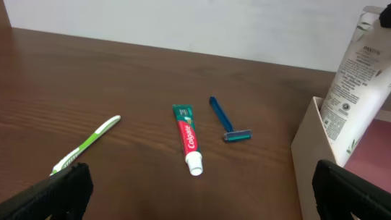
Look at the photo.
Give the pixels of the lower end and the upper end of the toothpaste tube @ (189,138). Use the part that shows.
(197,175) and (181,103)

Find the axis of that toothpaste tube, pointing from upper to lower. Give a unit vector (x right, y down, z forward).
[0.18, 0.60, -0.78]

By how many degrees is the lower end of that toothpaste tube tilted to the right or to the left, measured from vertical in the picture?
To the right by 12°.

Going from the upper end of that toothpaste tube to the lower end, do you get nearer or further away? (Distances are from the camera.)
Nearer.

